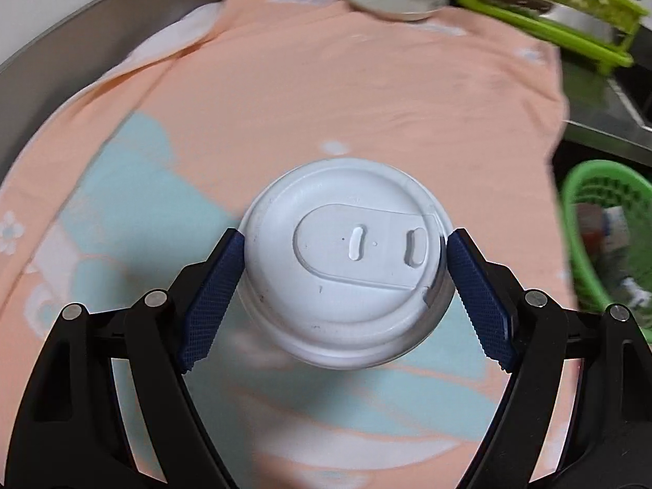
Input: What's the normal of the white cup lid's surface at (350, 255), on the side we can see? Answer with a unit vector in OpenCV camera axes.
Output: [-0.03, -0.36, -0.93]
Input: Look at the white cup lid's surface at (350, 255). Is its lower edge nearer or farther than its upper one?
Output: Nearer
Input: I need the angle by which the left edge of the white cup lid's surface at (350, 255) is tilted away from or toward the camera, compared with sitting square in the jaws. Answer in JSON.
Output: {"direction": "none", "degrees": 0}
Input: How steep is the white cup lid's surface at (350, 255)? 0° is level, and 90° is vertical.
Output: 7 degrees
